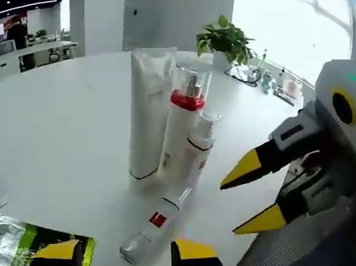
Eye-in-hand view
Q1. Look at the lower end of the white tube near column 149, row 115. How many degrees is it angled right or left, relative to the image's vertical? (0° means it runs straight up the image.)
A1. 5 deg left

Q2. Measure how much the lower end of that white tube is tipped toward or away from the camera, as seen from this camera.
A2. 30 deg away from the camera

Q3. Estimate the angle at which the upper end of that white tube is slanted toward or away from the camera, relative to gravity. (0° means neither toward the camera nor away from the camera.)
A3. 3 deg away from the camera

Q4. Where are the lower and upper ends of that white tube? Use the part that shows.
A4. column 141, row 183 and column 154, row 46

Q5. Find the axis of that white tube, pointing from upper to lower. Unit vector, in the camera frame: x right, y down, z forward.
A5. x=-0.19, y=0.85, z=0.50

